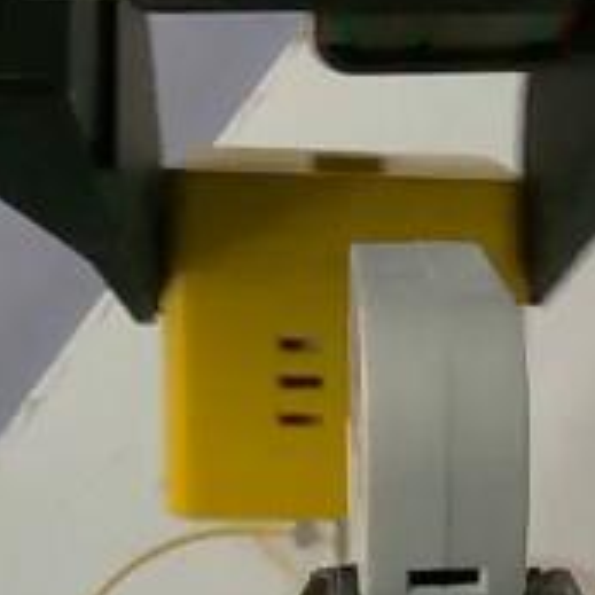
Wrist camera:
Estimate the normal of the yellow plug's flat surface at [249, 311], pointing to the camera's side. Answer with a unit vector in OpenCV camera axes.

(0.01, 0.31, -0.95)

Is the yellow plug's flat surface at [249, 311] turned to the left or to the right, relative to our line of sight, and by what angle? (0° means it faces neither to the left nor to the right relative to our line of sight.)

2 deg to the left

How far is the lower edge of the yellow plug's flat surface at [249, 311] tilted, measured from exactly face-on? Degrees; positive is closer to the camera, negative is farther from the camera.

-19

